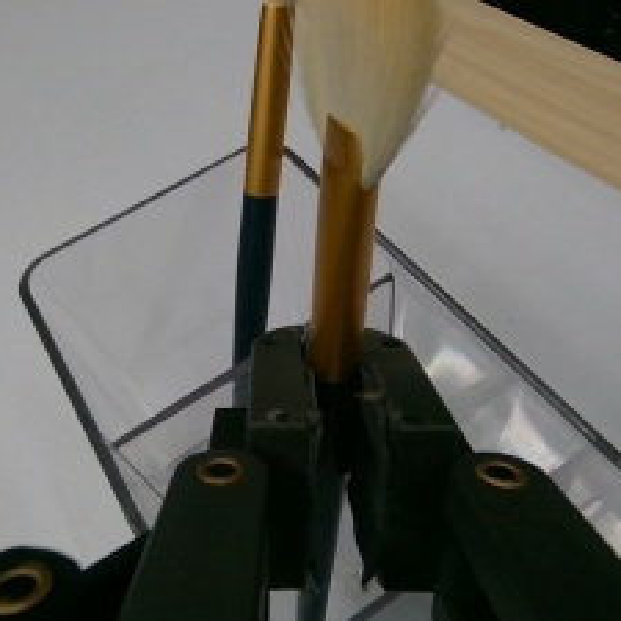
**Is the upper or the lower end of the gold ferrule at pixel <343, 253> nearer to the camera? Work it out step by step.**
Ends: upper <350, 117>; lower <337, 382>
Axis, lower to upper (right, down, forward): (0.03, -0.93, -0.36)
Result: The upper end.

